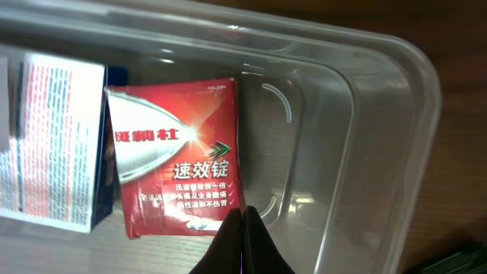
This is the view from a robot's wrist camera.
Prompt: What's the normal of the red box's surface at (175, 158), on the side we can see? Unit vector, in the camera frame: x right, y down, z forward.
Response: [-0.01, 0.15, -0.99]

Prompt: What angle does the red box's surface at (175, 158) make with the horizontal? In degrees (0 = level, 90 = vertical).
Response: 4 degrees

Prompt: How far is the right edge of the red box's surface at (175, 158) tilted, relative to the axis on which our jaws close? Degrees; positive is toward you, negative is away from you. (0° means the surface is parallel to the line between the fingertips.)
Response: 0

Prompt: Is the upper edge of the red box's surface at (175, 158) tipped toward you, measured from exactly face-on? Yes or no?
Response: Yes

